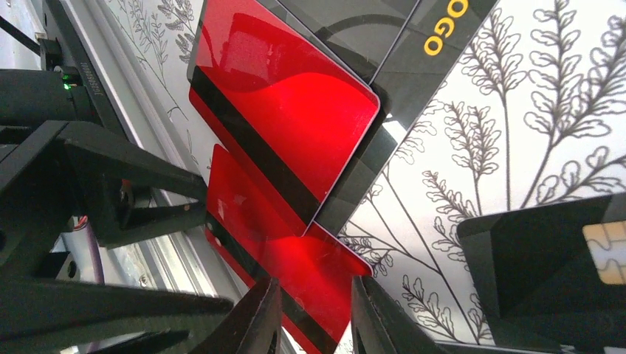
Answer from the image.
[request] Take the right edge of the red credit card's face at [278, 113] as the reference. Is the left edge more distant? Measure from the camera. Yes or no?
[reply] yes
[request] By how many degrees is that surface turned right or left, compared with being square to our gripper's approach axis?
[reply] 41° left
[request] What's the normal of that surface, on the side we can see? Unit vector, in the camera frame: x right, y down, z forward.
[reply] [-0.68, 0.18, -0.72]
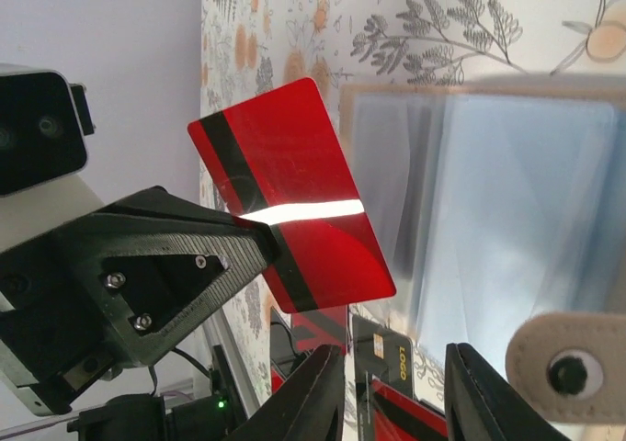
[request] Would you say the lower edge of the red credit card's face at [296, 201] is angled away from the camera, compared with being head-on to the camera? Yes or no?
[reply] yes
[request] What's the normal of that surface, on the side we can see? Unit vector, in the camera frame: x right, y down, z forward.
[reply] [-0.37, 0.42, -0.83]
